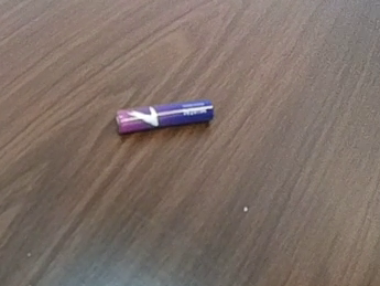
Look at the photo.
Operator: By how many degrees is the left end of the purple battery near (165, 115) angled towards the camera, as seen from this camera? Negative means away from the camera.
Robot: 13
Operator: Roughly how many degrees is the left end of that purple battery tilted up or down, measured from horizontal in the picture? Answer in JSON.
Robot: {"direction": "down", "degrees": 8}
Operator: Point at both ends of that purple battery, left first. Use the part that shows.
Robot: (116, 123) and (213, 109)
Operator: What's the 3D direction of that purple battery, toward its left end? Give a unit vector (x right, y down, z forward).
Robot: x=-0.95, y=0.15, z=-0.28
